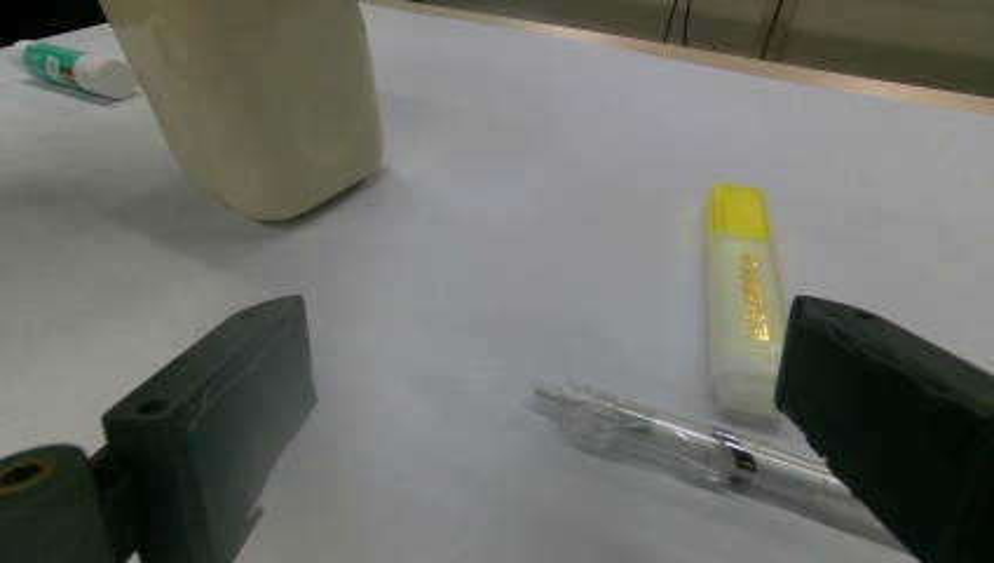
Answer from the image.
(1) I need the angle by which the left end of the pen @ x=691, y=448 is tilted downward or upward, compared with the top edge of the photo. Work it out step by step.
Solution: Ends: left x=531, y=394; right x=903, y=520
Result: 19° up
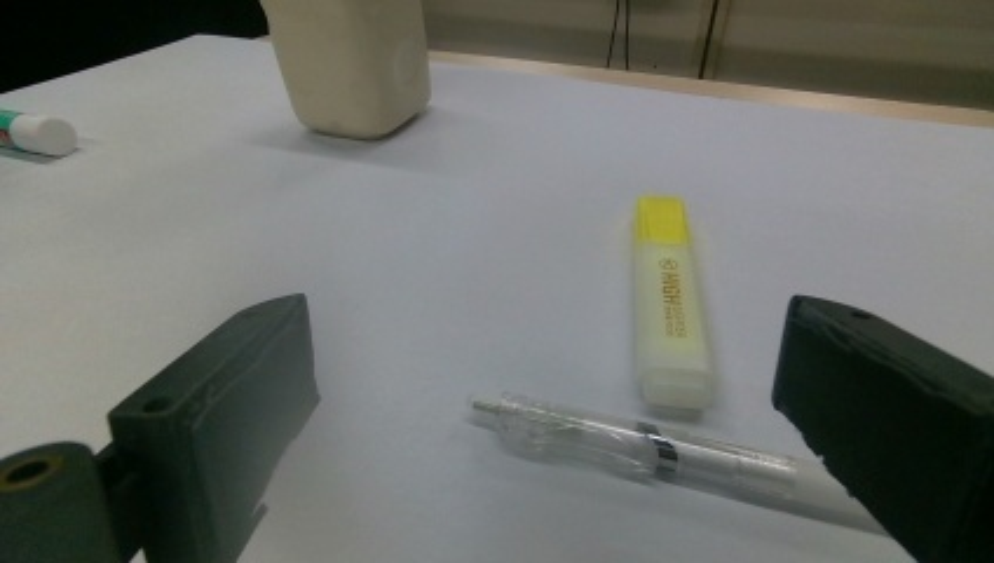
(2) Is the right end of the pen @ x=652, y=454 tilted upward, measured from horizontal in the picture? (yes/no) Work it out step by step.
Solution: Ends: right x=888, y=509; left x=469, y=412
Result: no
